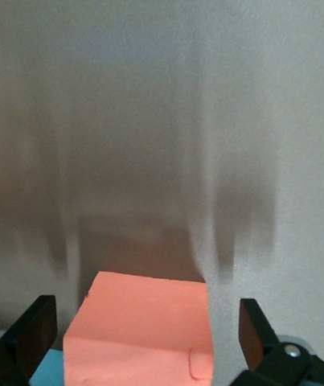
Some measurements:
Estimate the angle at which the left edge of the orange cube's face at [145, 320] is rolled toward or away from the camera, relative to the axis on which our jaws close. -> Toward the camera by 6 degrees
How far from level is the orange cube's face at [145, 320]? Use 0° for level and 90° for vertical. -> 89 degrees
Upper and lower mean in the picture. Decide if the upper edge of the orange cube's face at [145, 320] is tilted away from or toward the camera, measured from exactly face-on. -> Away from the camera
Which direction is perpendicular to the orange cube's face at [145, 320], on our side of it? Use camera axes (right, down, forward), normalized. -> x=0.08, y=-0.98, z=-0.17
